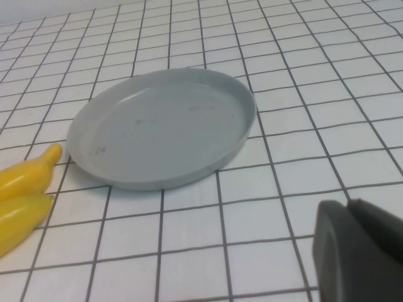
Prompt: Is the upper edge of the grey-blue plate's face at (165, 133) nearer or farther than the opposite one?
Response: Farther.

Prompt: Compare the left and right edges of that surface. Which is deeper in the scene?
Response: Left.

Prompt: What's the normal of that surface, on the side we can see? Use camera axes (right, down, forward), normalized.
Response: (-0.14, -0.75, -0.64)

